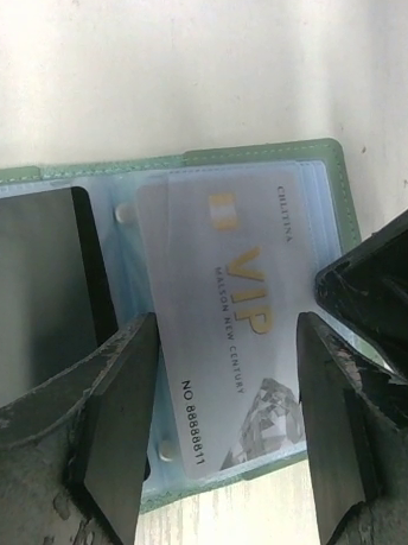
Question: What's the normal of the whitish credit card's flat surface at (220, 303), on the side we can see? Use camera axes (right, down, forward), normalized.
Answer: x=0.28, y=-0.06, z=-0.96

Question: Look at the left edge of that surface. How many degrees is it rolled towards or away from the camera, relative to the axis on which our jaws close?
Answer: 19° towards

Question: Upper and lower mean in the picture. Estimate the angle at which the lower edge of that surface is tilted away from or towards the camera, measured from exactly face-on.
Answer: 0°

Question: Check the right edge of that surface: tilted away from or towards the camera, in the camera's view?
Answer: Away

